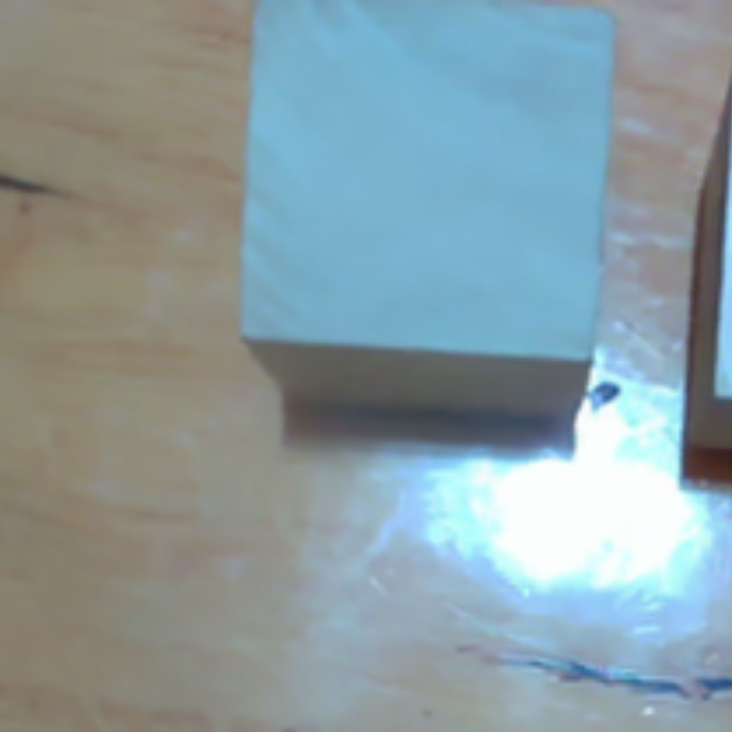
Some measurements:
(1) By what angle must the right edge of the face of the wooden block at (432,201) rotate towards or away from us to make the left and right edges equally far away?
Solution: turn it away from us by 3 deg
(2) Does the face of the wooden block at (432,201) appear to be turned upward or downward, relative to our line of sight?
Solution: up
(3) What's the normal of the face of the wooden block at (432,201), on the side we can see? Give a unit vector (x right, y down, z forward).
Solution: (-0.10, -0.19, -0.98)
